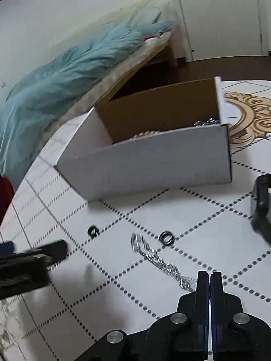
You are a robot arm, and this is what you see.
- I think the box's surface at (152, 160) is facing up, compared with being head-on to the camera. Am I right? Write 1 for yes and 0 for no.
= 0
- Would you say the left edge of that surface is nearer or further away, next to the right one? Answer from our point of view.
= Further away
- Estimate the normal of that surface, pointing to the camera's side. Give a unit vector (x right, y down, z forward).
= [-0.17, 0.76, -0.63]
